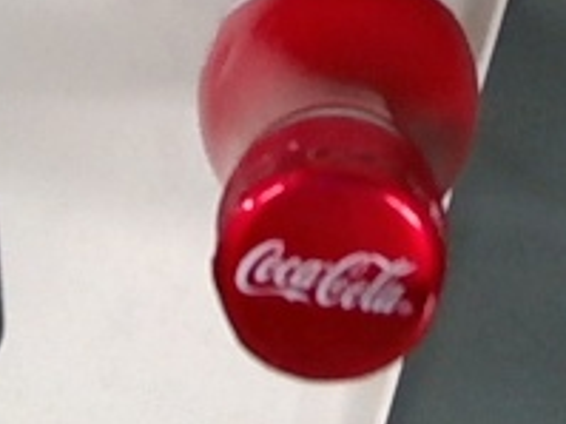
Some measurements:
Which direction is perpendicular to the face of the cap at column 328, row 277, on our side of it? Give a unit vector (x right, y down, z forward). x=-0.06, y=0.53, z=-0.85
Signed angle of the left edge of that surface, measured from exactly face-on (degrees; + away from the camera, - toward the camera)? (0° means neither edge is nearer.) 1
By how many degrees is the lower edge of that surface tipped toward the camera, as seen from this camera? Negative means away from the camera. -35
